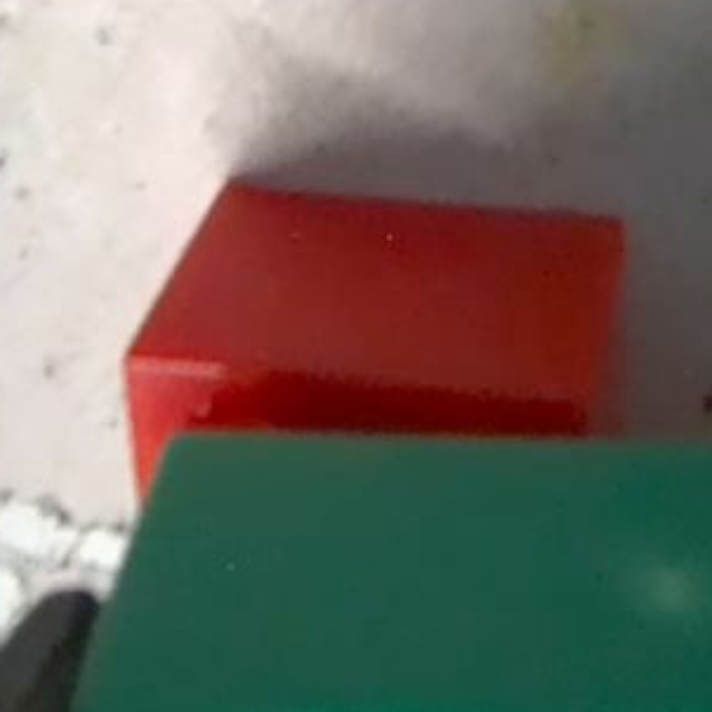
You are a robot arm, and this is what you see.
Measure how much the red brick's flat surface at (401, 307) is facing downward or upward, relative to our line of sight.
55° up
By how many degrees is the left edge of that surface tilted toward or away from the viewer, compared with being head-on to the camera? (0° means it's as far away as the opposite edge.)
2° away
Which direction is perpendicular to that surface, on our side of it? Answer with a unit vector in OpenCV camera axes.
[-0.03, -0.80, -0.60]
